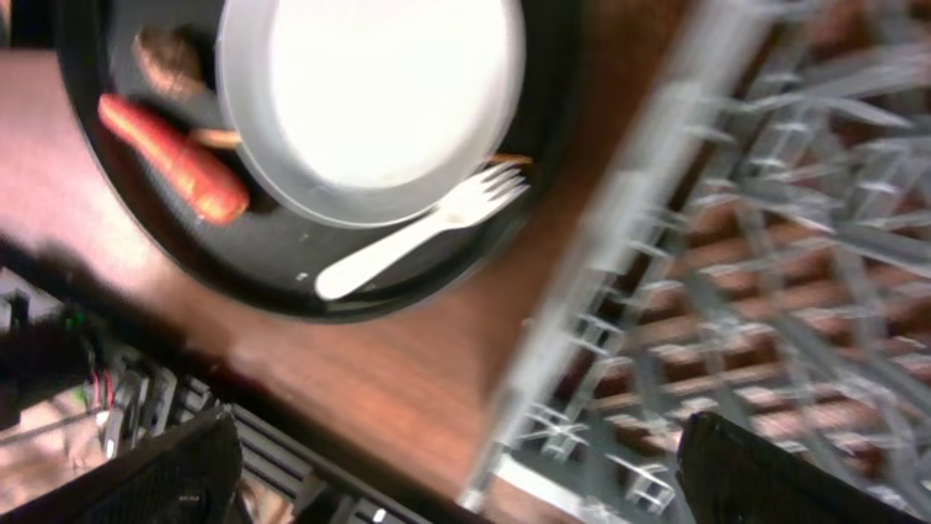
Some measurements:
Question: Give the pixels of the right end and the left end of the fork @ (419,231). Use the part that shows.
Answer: (519,171) and (317,293)

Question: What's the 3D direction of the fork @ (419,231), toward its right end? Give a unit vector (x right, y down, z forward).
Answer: x=0.82, y=-0.46, z=-0.33

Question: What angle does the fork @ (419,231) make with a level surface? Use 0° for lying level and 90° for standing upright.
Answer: 2 degrees

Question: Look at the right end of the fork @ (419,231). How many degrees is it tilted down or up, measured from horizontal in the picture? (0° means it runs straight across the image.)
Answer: up by 31 degrees

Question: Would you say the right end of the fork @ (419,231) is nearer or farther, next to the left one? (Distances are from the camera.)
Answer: nearer

